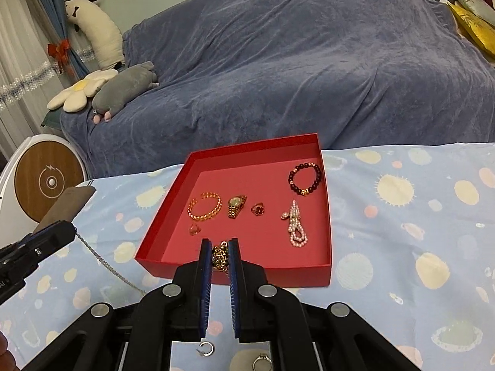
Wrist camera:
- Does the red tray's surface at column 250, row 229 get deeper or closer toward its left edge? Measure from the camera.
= Deeper
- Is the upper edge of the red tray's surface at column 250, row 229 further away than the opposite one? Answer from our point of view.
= Yes
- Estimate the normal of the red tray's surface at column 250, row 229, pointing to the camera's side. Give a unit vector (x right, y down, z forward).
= (-0.26, -0.72, -0.64)
